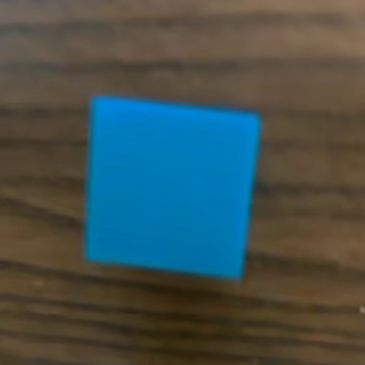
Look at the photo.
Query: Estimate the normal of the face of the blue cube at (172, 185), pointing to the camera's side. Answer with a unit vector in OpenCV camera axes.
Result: (-0.14, -0.04, -0.99)
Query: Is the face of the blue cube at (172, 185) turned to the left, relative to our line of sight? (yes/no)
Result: Yes
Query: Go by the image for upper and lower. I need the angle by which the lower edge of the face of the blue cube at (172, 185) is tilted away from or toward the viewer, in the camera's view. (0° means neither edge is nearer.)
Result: Toward the viewer by 2°
